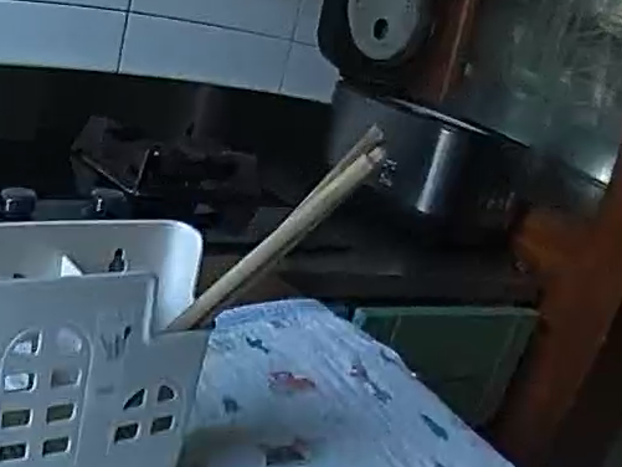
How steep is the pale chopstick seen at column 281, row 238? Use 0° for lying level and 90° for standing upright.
59 deg
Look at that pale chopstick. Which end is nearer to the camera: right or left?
right
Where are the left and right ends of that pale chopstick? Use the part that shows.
column 174, row 337 and column 389, row 140
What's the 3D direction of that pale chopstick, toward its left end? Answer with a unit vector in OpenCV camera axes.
(-0.70, 0.63, 0.32)
